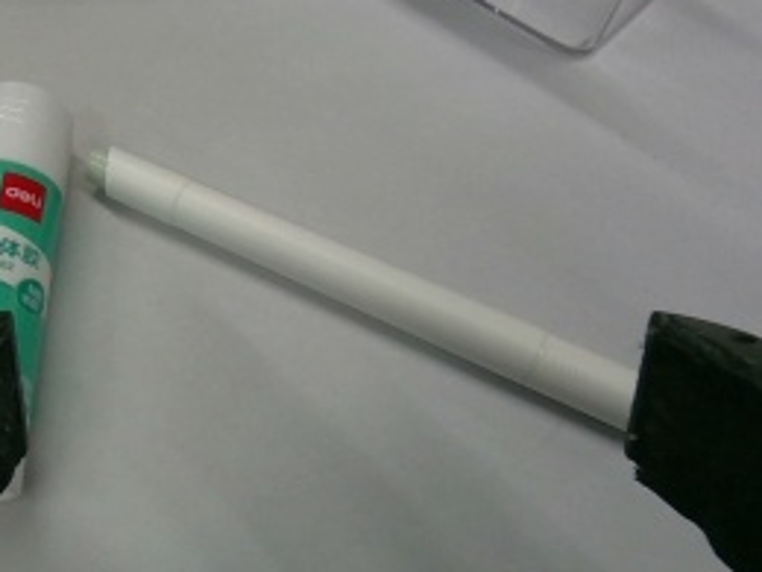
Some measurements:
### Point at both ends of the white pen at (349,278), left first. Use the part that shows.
(87,164) and (636,404)

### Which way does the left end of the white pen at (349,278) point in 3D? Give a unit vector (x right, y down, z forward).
x=-0.91, y=-0.40, z=0.06

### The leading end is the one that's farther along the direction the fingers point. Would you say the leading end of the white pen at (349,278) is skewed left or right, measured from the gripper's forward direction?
left

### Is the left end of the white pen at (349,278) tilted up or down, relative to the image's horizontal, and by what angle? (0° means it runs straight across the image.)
24 deg up

